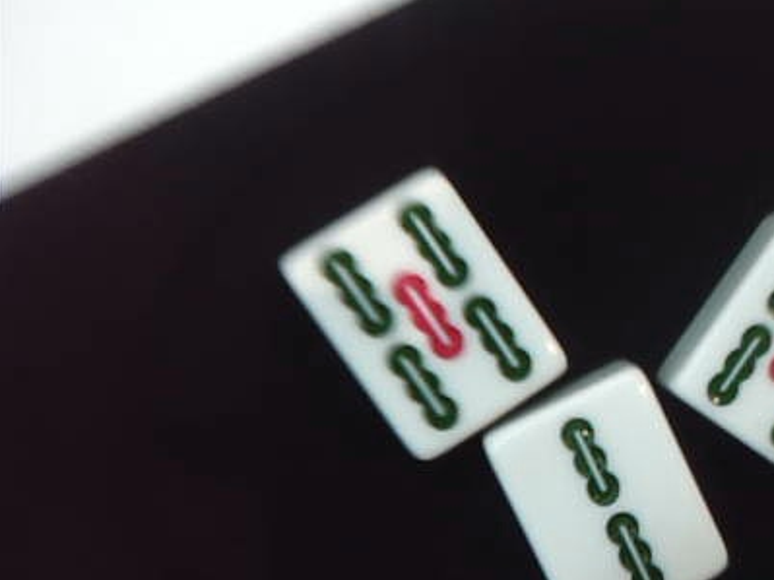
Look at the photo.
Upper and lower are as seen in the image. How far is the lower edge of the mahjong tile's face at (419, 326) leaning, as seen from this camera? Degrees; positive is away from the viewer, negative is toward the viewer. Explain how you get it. Normal (right, down, forward): x=-0.11, y=-0.04, z=-0.99
Result: 0
